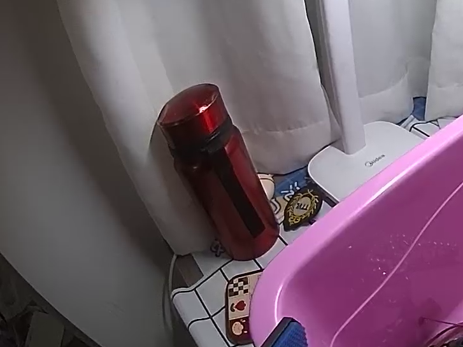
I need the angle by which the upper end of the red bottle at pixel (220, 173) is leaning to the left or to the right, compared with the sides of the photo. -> 29° to the left.
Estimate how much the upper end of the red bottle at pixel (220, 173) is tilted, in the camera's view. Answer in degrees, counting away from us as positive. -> -30
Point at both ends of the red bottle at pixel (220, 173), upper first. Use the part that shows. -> (180, 92) and (267, 251)
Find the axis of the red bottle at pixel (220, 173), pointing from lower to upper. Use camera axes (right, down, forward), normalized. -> [-0.44, -0.76, -0.48]
